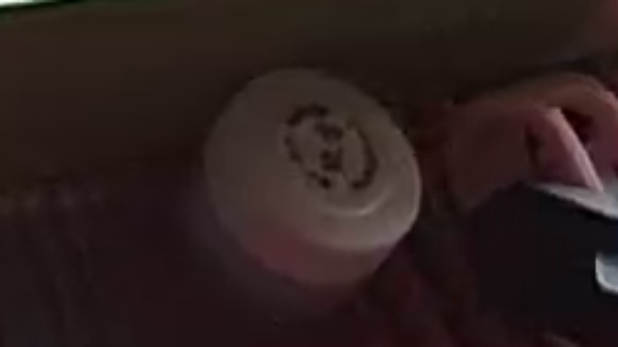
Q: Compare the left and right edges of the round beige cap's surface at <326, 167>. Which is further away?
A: right
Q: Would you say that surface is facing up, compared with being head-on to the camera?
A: yes
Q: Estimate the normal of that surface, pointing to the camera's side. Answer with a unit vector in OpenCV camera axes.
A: (0.47, -0.54, -0.70)
